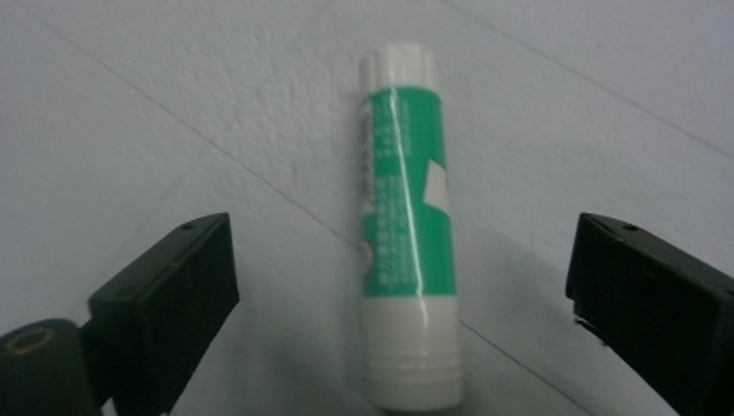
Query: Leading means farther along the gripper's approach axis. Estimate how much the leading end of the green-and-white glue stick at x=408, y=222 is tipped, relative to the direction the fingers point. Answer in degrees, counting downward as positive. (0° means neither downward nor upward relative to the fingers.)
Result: -63
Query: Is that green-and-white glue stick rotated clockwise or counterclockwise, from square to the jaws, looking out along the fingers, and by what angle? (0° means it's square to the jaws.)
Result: 2° CCW
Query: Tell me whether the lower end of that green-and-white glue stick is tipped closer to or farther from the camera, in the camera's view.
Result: closer
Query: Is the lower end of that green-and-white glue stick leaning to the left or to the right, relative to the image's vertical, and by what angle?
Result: 2° right
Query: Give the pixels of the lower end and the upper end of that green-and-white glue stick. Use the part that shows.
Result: x=416, y=410 and x=400, y=43
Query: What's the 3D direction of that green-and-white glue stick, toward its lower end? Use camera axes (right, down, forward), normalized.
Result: x=0.03, y=0.99, z=-0.16
